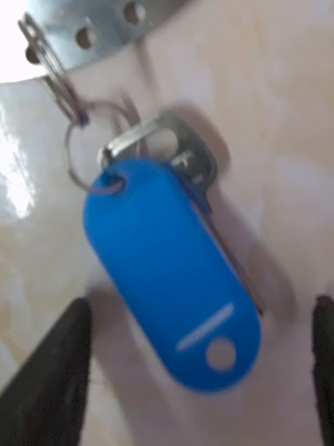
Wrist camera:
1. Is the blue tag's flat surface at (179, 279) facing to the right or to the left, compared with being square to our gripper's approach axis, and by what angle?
1° right
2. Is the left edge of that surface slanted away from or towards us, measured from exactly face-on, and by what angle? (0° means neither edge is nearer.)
2° away
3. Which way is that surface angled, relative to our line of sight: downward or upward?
down
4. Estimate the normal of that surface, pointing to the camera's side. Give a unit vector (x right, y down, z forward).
x=-0.06, y=0.35, z=-0.93
